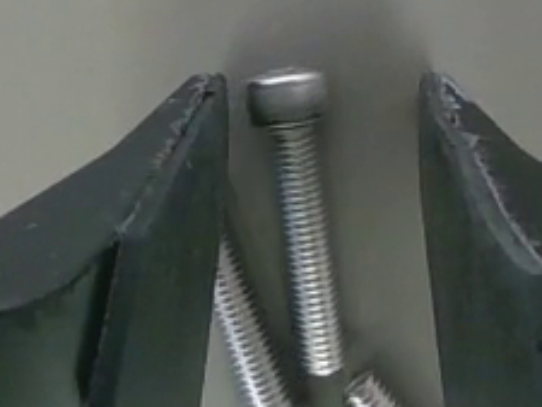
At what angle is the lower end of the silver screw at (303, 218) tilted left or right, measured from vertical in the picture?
8° right
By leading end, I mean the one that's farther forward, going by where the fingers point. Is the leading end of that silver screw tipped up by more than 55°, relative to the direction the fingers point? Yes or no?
no
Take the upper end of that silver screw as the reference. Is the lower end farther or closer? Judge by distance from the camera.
farther
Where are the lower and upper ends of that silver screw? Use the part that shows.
(325, 377) and (283, 70)
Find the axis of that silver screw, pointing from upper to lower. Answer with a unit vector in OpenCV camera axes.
[0.14, 0.97, 0.18]
